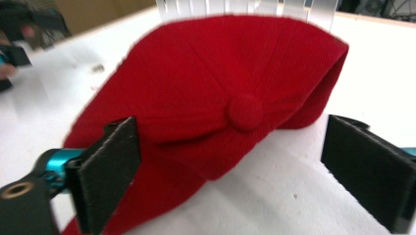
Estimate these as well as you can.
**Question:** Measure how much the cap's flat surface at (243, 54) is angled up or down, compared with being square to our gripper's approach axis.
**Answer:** 40° up.

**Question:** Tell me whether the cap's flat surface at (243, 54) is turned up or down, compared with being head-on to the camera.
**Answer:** Up.

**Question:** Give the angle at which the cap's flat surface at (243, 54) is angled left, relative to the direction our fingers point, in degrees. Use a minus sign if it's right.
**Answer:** 5

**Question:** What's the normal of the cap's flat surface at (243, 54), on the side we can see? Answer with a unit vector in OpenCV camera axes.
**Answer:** (-0.06, -0.38, -0.92)

